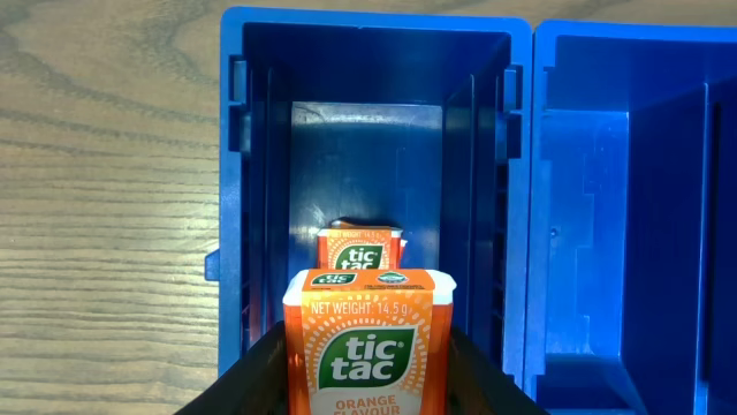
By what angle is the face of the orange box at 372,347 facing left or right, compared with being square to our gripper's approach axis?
Right by 6 degrees

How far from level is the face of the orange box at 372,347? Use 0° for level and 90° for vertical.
13 degrees

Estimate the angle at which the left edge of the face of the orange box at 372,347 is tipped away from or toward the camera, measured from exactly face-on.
Toward by 5 degrees

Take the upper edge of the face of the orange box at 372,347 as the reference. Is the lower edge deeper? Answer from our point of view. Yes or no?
Yes

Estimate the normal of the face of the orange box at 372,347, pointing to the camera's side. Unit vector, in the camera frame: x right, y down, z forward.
(0.06, 0.22, -0.97)

